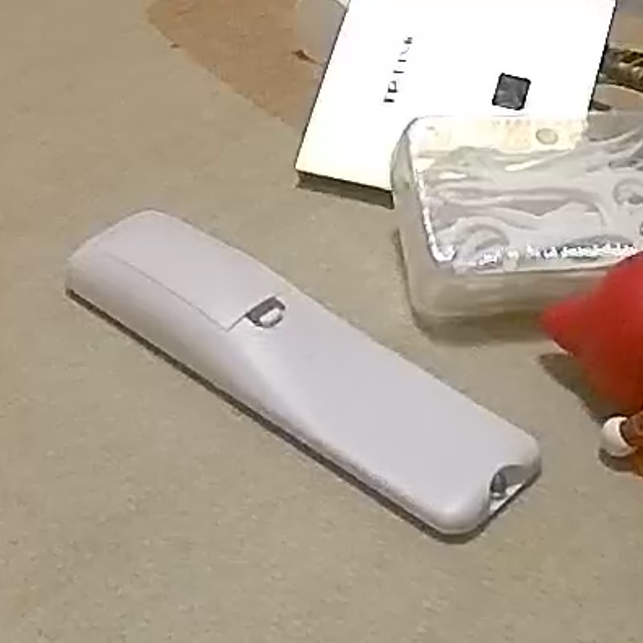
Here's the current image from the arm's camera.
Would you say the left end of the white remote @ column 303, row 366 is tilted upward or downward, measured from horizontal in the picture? Up.
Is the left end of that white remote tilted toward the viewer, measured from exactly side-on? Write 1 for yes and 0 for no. 0
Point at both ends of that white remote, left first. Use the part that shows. column 88, row 229 and column 518, row 503
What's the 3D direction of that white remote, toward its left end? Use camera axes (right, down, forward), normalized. x=-0.76, y=-0.47, z=0.45
